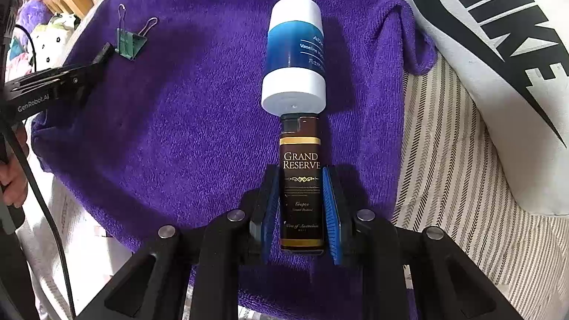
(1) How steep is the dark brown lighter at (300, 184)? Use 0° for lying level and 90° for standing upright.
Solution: 2 degrees
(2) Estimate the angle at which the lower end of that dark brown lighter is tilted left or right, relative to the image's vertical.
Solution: 2 degrees right
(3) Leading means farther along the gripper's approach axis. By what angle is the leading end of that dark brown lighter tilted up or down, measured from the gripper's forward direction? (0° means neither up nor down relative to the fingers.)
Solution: 54 degrees up
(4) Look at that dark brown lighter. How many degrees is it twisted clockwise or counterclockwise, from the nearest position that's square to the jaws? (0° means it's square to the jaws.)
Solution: 3 degrees counterclockwise
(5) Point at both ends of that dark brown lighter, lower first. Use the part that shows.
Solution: (303, 254) and (297, 113)
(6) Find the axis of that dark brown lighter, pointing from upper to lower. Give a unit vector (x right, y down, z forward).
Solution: [0.02, 0.99, -0.16]
